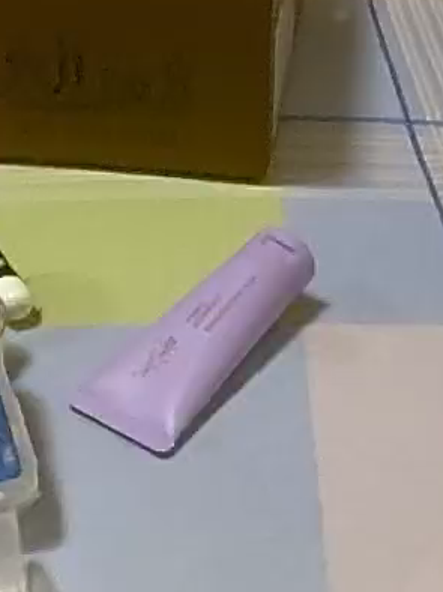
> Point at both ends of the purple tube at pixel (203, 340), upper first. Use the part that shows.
(301, 241) and (104, 439)
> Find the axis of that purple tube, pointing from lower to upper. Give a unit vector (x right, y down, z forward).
x=0.62, y=-0.61, z=0.50
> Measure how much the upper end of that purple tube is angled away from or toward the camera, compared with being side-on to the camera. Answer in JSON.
{"direction": "away", "degrees": 28}
